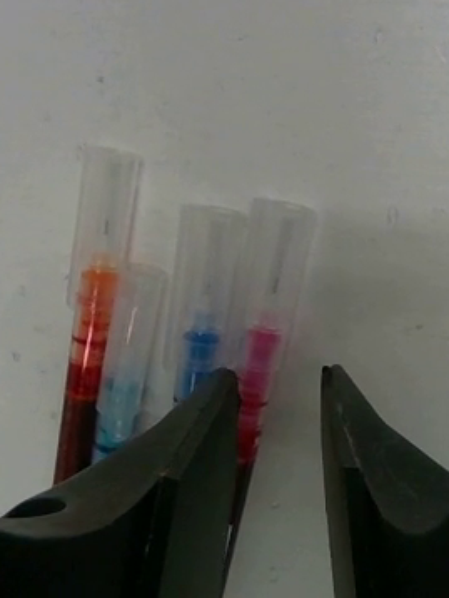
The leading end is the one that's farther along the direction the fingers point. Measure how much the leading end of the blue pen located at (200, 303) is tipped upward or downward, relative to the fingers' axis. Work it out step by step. Ends: upper (214, 206); lower (187, 401)
Axis, lower to upper (right, down, forward): [0.14, -0.97, -0.20]
Fingers: [0.07, -0.77, 0.63]
Result: up by 50°
